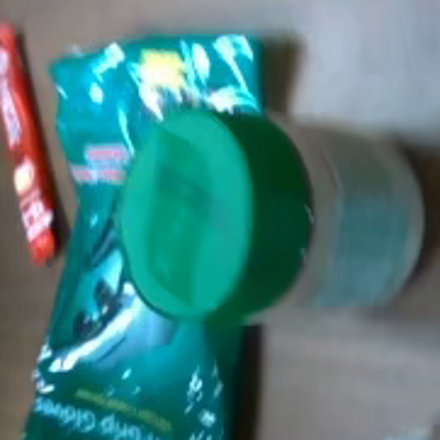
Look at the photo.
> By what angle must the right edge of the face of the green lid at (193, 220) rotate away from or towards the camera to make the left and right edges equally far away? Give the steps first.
Normal (right, down, forward): (-0.76, 0.00, -0.65)
Result: turn it away from the camera by 51°
